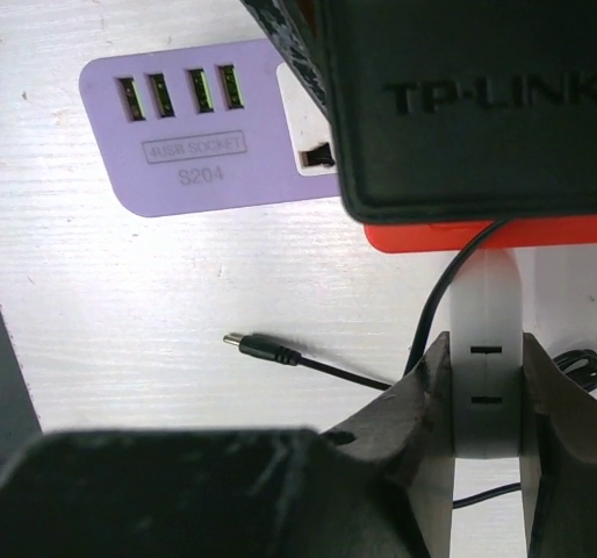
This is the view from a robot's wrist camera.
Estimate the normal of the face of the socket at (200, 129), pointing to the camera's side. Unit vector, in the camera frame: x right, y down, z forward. (-0.39, 0.33, -0.86)
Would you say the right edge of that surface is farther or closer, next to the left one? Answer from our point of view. Closer
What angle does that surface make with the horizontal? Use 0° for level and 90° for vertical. 3°
